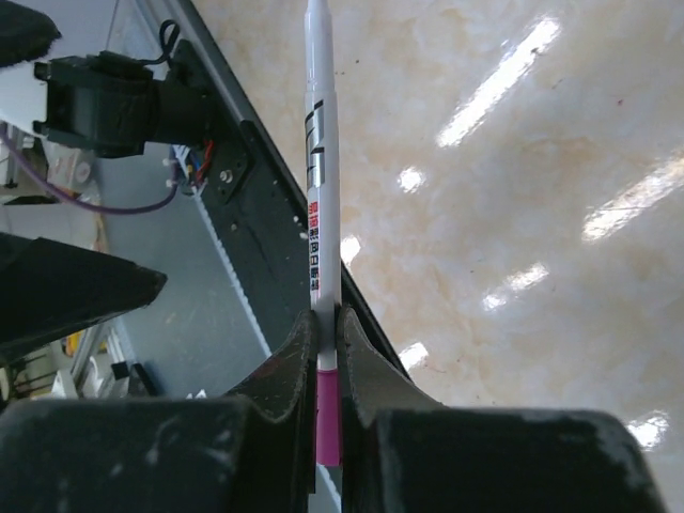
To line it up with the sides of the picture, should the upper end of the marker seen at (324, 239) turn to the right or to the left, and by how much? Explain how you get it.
Ends: upper (319, 0); lower (329, 465)
Result: turn it to the right by 1°

